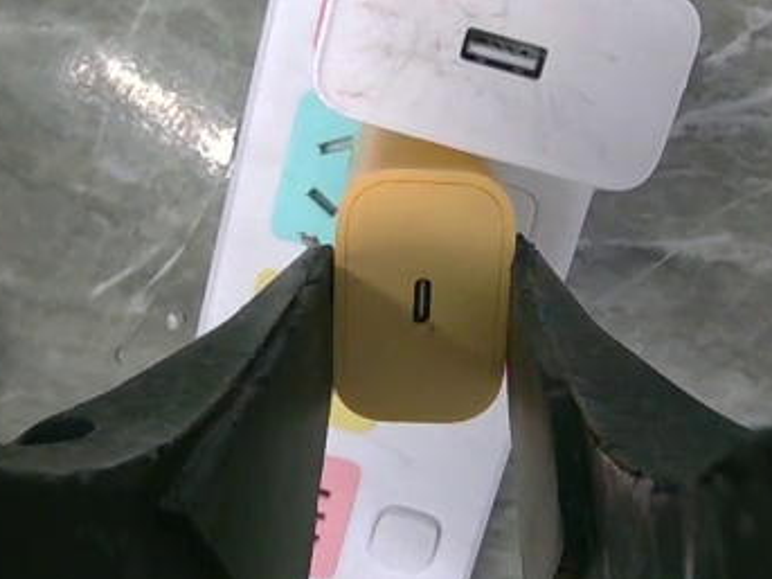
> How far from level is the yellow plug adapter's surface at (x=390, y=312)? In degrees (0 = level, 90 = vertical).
4 degrees
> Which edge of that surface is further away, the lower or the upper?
lower
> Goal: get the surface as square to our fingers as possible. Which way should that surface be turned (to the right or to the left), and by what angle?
turn it 2 degrees left
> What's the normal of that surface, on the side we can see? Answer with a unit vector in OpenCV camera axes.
[-0.06, 0.34, -0.94]
